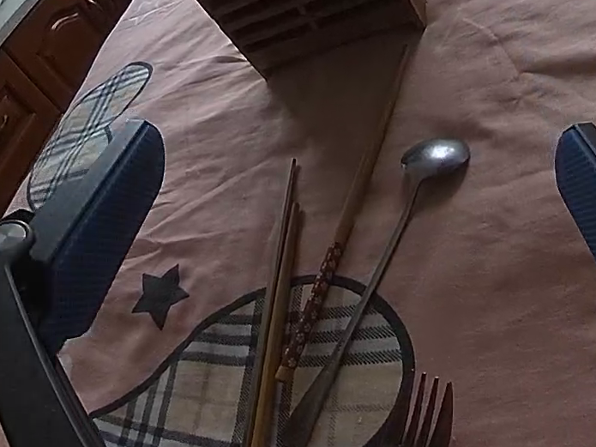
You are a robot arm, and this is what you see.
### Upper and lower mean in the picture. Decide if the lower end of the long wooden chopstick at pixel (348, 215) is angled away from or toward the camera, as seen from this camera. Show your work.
Ends: lower (281, 382); upper (410, 43)
Axis, upper to lower (right, down, forward): [-0.37, 0.85, -0.37]
Result: toward

